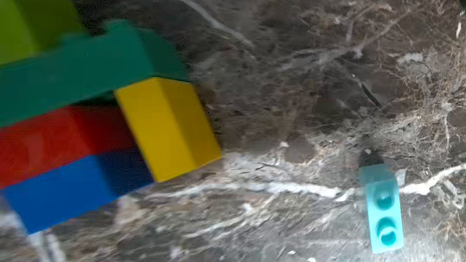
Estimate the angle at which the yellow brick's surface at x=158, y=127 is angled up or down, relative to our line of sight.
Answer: 3 degrees down
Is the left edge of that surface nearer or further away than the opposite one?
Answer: further away
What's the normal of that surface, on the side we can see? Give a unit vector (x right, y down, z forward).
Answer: (-0.27, 0.06, -0.96)
